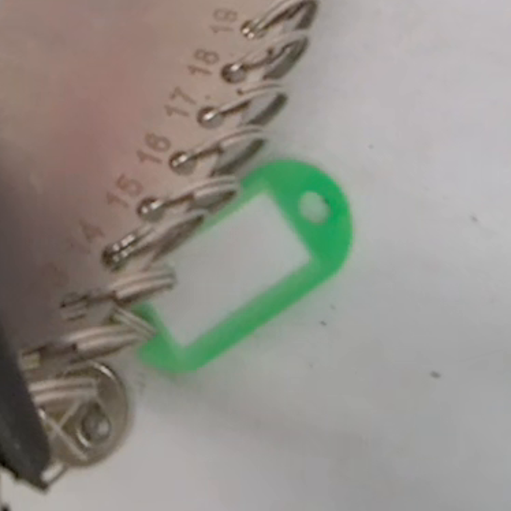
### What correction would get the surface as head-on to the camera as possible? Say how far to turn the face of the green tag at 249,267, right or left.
Turn it left by 5 degrees

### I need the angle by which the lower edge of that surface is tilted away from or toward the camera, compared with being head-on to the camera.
Toward the camera by 9 degrees

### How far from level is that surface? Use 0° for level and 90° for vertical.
0 degrees

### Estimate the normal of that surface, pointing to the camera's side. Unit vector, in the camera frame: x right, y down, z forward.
x=0.09, y=-0.17, z=-0.98

